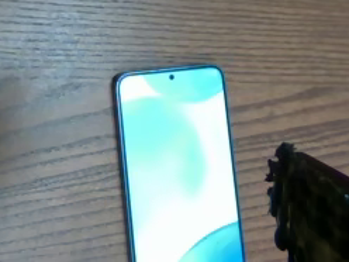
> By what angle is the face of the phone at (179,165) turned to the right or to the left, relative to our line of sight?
right by 26 degrees
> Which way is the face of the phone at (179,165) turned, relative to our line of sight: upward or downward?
down
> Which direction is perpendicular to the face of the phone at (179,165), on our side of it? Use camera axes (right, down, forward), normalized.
(0.43, 0.14, -0.89)
